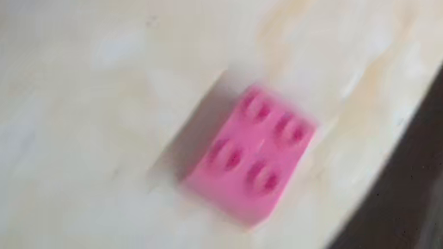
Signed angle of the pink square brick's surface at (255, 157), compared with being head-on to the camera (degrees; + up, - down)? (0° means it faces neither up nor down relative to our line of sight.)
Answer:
7
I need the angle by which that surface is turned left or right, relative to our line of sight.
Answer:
16 degrees right
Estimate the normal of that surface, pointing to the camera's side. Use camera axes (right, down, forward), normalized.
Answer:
x=0.24, y=-0.15, z=-0.96
